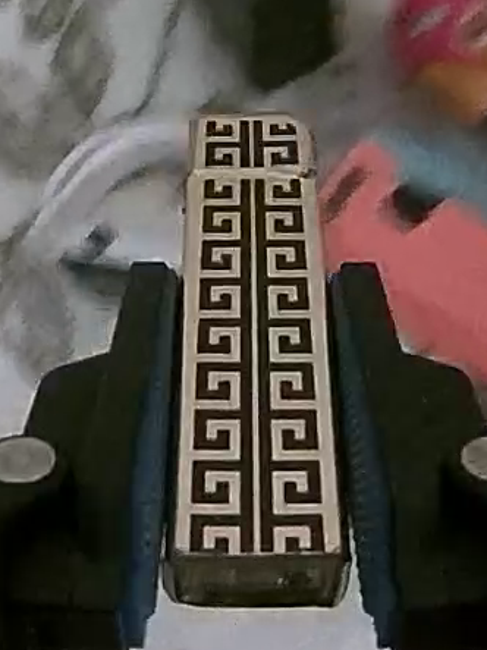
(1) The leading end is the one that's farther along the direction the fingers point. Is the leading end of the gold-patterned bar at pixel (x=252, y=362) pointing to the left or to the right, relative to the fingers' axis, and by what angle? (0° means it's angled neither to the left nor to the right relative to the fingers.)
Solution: 0 deg
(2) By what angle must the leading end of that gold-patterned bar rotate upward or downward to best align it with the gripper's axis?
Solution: turn it 16 deg down
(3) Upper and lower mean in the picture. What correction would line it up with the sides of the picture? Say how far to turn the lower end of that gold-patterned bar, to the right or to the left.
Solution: turn it 1 deg left
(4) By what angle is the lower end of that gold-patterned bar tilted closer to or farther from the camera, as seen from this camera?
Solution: 43 deg closer
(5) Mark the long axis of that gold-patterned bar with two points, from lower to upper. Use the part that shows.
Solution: (x=257, y=607) and (x=247, y=114)
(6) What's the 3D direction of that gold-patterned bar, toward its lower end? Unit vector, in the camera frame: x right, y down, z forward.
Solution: [0.01, 0.75, -0.67]
